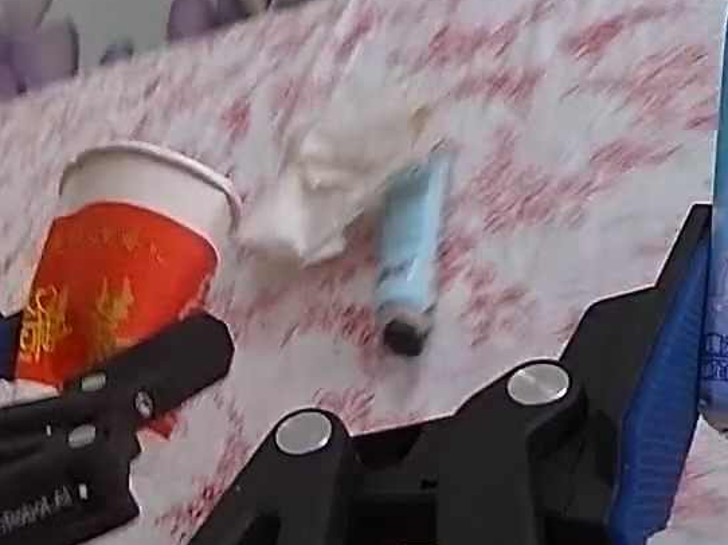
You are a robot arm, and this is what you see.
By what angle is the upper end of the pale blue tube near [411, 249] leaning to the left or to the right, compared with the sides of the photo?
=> 5 deg to the right
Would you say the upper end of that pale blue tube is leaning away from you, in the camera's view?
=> yes
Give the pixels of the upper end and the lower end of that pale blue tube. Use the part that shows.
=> [423, 144] and [404, 354]
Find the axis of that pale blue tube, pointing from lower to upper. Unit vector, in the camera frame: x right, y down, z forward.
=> (0.13, -0.70, 0.71)
